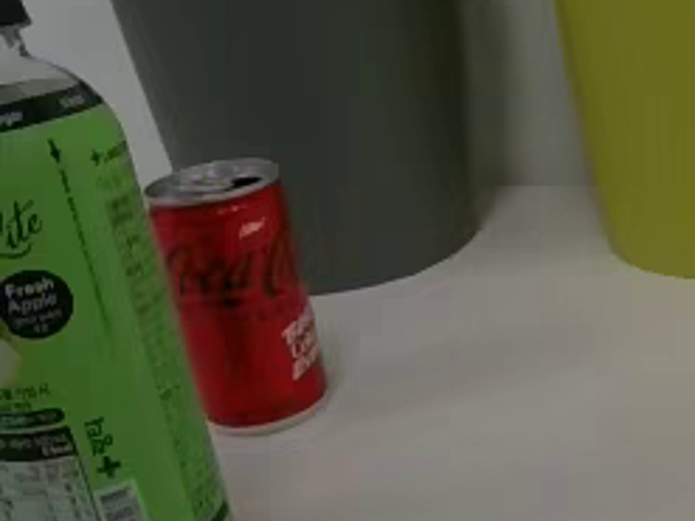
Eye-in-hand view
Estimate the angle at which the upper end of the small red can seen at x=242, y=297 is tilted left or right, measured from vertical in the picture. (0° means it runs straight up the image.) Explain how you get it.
Ends: upper x=207, y=163; lower x=277, y=427
Result: 15° left
